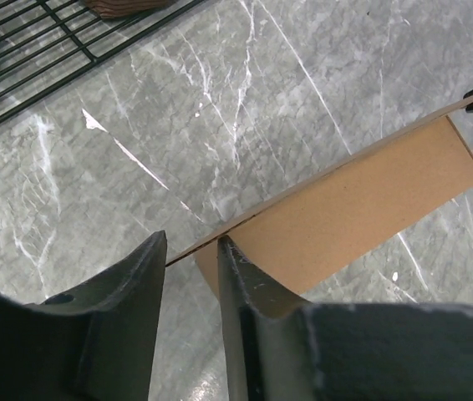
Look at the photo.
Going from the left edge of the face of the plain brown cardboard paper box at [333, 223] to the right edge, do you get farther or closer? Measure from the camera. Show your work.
Normal (right, down, forward): x=0.18, y=-0.14, z=-0.97
Result: Farther.

